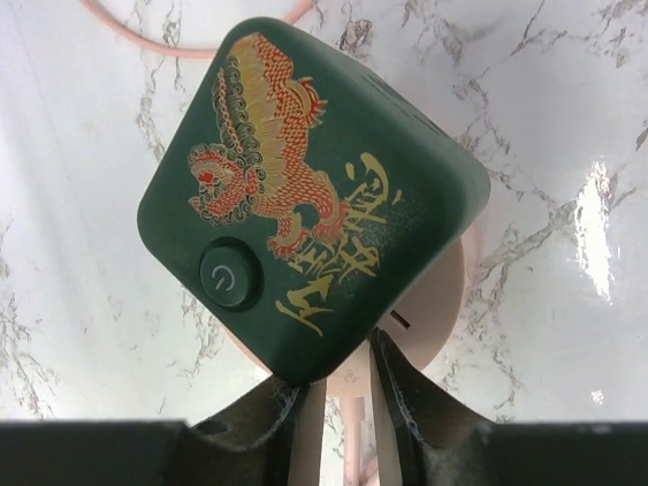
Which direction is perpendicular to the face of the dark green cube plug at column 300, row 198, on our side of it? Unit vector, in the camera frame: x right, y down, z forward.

(-0.39, 0.18, -0.90)

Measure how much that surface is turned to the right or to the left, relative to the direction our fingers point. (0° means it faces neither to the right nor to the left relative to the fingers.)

Left by 24°.

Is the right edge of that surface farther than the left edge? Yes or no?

No.

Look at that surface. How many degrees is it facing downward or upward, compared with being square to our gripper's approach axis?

Up by 35°.

